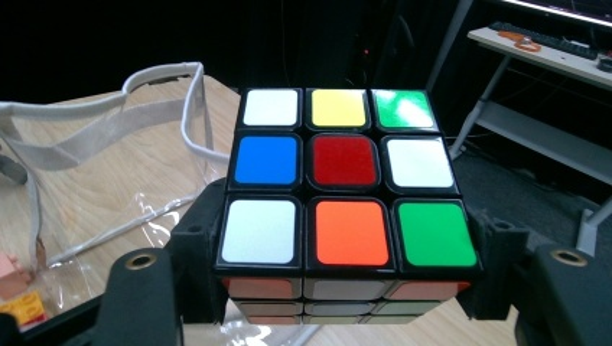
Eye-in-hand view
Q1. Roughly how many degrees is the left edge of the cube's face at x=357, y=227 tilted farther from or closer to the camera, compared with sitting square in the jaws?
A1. closer by 1 degree

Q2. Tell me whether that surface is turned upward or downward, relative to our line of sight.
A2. up

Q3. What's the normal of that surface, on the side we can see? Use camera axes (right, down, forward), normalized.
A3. [0.02, -0.55, -0.84]

